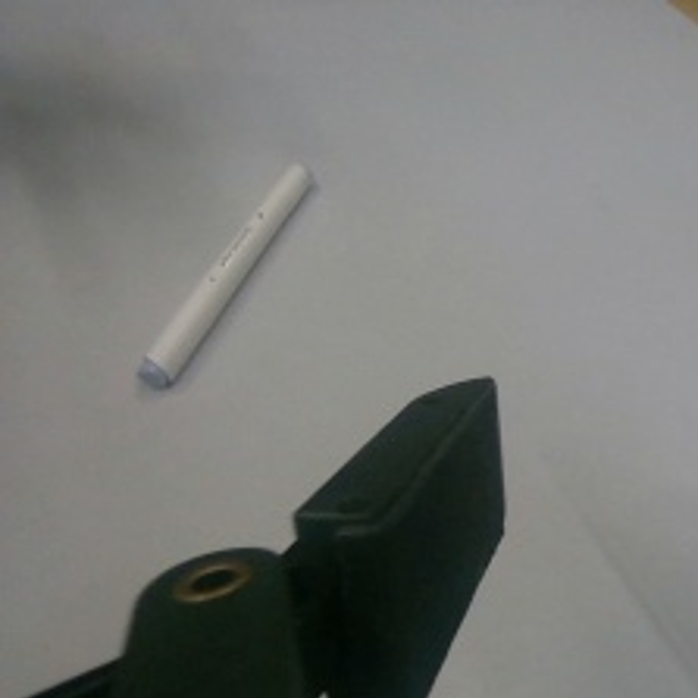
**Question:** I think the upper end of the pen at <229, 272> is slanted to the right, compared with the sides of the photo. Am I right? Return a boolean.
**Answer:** True

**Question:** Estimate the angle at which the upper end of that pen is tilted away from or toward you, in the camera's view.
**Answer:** Away by 40°

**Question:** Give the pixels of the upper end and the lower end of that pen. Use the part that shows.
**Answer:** <306, 168> and <147, 384>

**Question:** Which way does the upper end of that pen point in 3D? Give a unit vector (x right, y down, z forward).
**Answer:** x=0.33, y=-0.72, z=0.61

